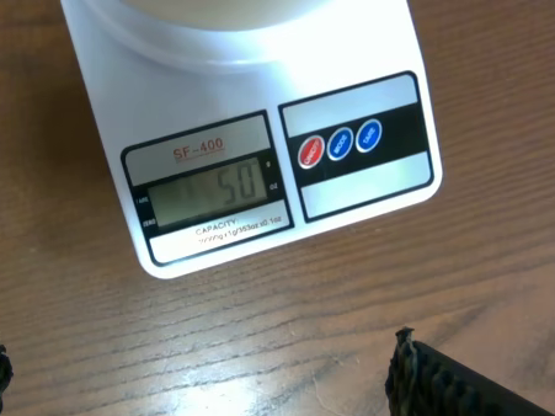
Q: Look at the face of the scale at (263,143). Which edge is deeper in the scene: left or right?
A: right
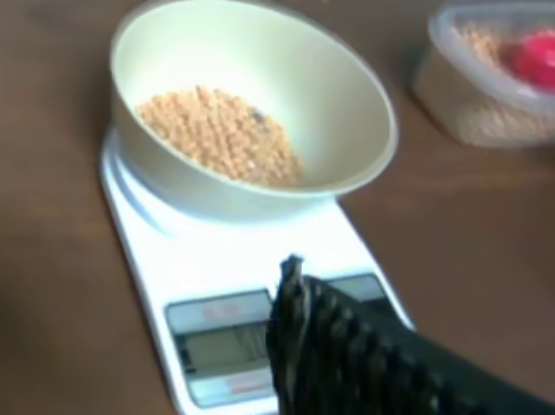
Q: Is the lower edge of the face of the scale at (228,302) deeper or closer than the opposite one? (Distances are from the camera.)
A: closer
